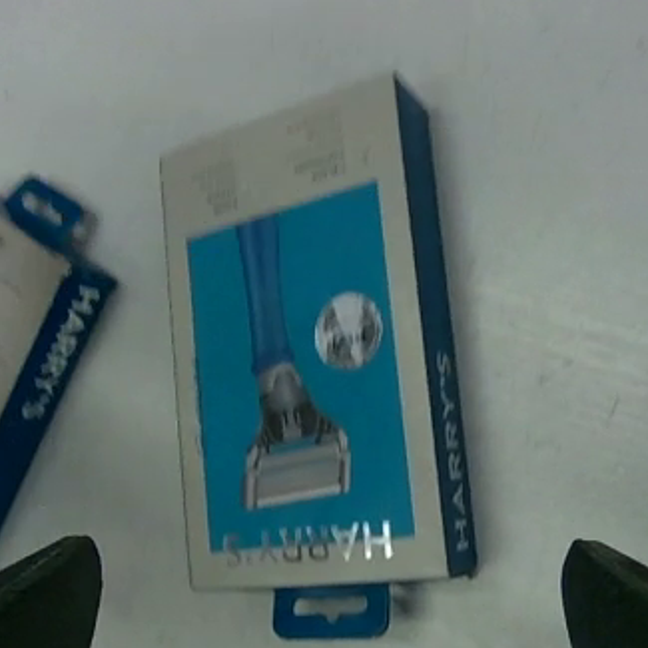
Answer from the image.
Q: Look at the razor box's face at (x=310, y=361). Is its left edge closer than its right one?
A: No.
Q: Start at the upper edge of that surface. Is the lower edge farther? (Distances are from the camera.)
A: No.
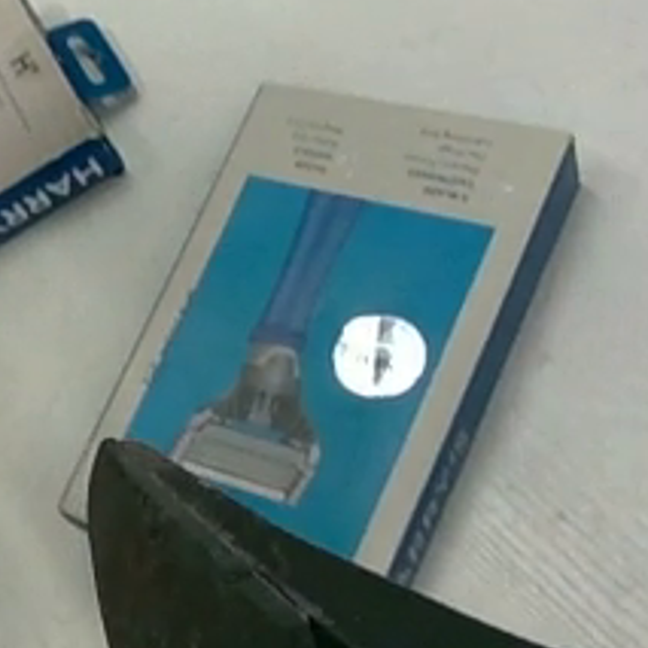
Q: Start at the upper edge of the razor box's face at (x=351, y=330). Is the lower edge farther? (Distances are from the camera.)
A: No.
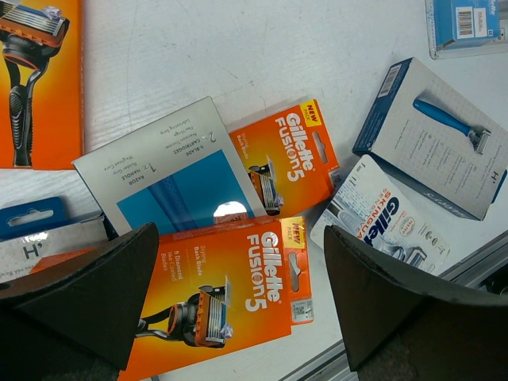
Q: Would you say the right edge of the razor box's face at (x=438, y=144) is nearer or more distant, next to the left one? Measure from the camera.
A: More distant.
